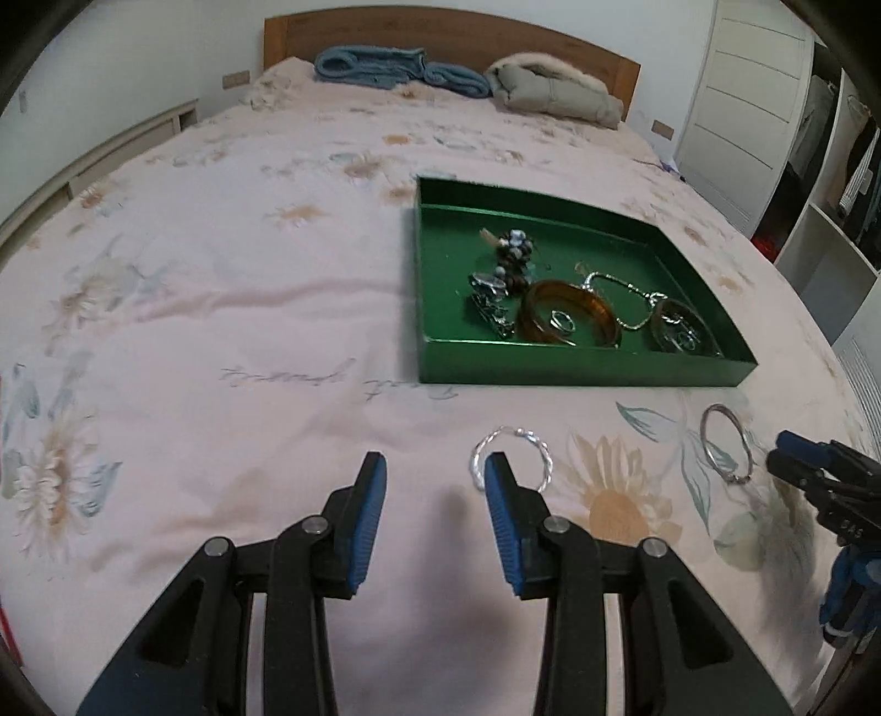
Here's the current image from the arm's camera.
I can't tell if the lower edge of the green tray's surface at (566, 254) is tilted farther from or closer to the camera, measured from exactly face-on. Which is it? Closer.
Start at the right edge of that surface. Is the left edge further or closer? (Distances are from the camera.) Closer.
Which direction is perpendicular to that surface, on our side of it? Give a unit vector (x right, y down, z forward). (0.12, -0.64, -0.76)
